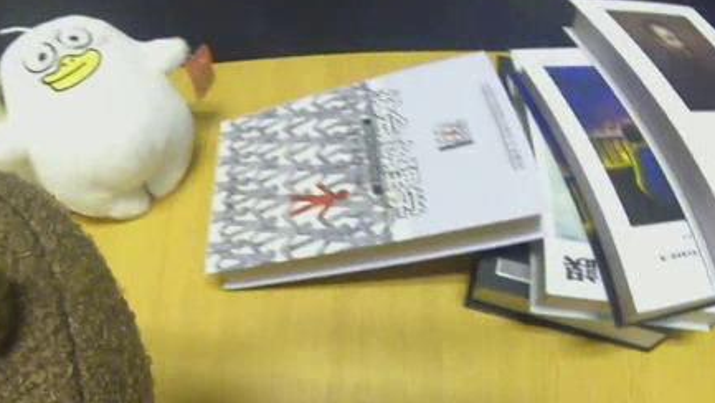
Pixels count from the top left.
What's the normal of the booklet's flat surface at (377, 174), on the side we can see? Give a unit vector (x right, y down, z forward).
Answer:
x=-0.30, y=-0.55, z=-0.78
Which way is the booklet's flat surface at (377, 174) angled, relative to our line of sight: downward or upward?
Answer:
Upward
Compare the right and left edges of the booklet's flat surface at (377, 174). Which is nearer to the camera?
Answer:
The right edge
